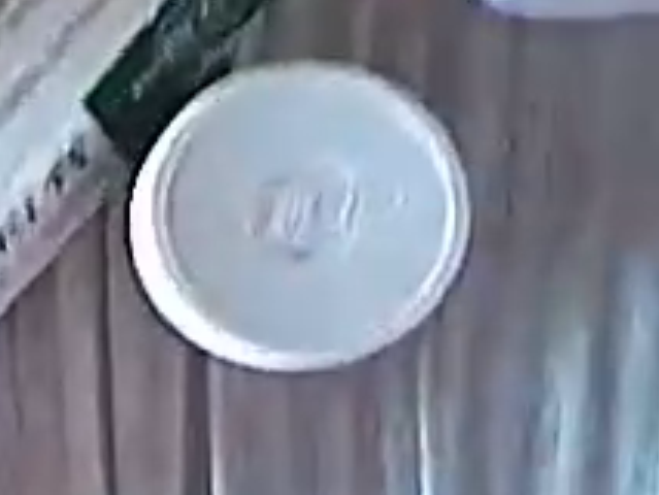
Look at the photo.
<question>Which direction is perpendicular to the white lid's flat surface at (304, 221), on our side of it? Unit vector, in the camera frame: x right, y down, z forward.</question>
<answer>(-0.01, 0.10, -0.99)</answer>
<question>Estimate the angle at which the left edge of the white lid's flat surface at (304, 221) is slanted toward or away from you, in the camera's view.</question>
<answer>Away from me by 2°.</answer>
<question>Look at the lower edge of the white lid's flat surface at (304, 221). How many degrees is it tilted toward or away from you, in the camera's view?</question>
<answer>Away from me by 5°.</answer>
